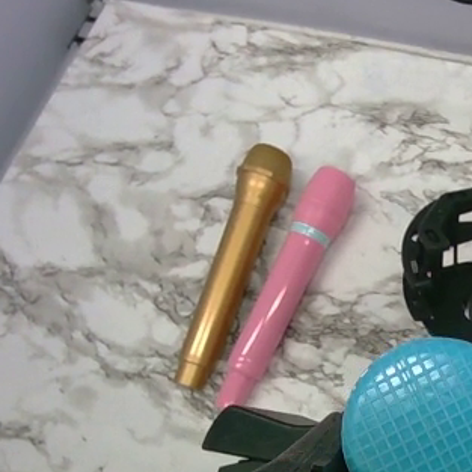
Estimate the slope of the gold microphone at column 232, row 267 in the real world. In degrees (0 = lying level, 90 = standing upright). 4°
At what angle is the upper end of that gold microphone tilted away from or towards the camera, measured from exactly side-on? 12° away from the camera
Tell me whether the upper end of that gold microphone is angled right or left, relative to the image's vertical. Right
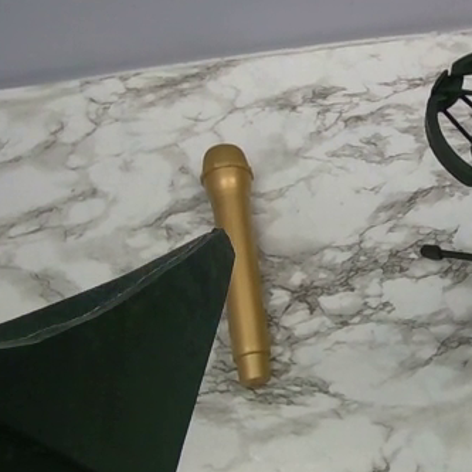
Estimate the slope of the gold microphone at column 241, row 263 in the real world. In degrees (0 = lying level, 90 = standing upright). 4°
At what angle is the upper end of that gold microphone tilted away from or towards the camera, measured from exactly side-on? 25° away from the camera
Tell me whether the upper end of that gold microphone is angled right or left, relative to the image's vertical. Left
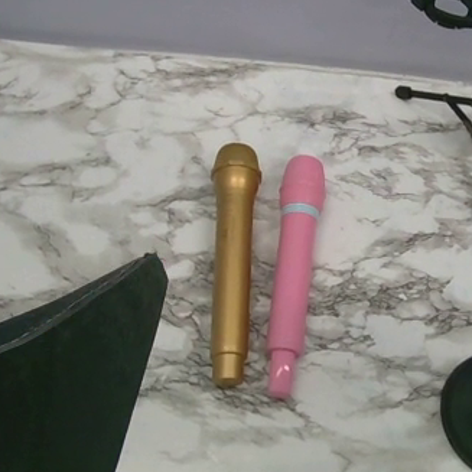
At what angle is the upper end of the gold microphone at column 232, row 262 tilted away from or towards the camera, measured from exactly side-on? 26° away from the camera
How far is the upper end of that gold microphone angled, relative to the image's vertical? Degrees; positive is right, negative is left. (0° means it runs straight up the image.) 3
